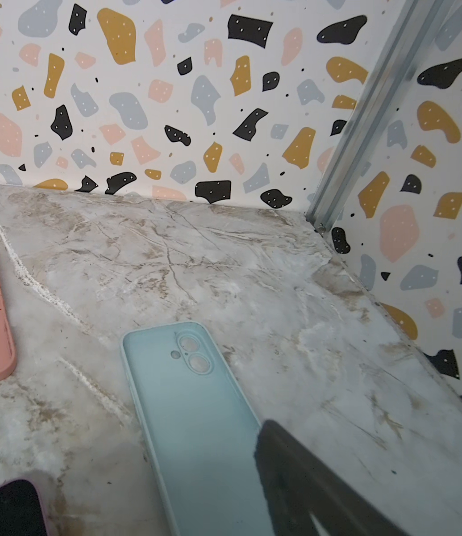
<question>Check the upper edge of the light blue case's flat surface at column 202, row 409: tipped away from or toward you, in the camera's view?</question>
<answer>away</answer>
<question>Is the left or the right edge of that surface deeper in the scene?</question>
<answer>right</answer>
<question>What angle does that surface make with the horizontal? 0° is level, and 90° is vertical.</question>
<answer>3 degrees</answer>
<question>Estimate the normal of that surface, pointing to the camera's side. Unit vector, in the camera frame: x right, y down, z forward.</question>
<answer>[0.24, -0.77, -0.59]</answer>
